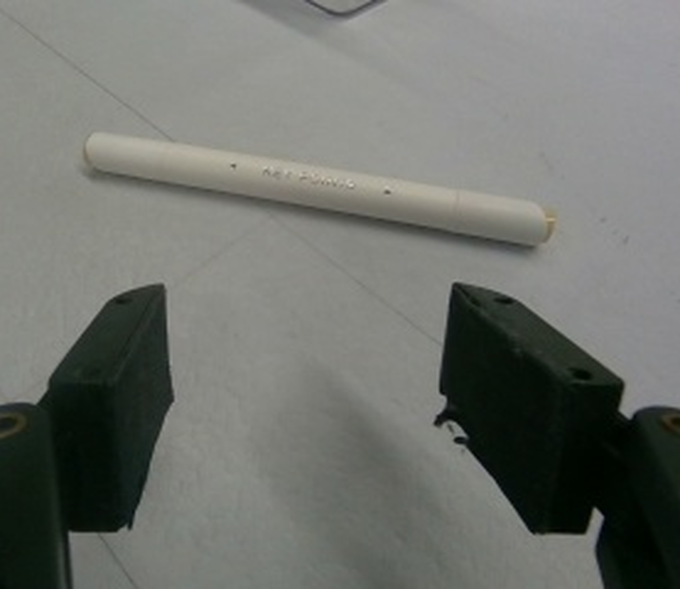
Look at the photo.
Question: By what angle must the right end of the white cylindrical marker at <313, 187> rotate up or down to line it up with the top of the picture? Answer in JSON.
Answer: {"turn": "up", "degrees": 10}

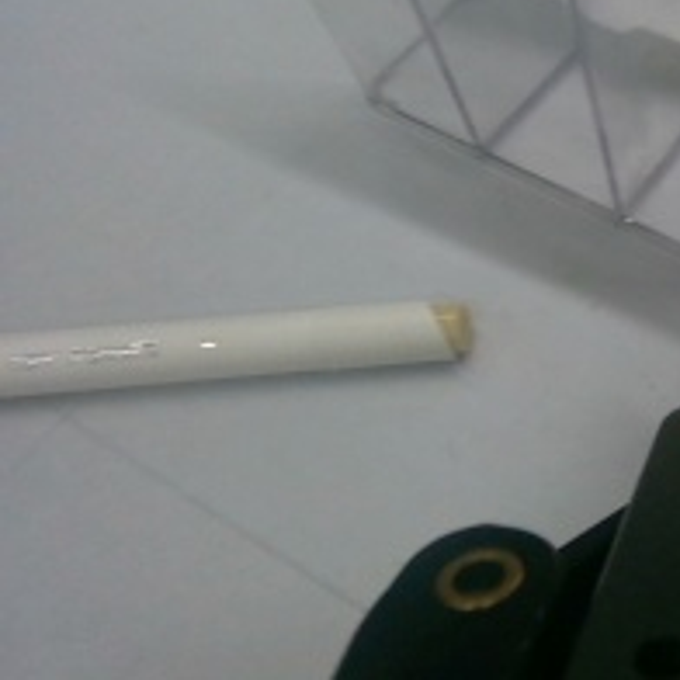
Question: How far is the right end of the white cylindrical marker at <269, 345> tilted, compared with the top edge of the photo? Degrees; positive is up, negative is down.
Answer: 5

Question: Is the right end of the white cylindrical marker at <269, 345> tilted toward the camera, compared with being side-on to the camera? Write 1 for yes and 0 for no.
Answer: 1

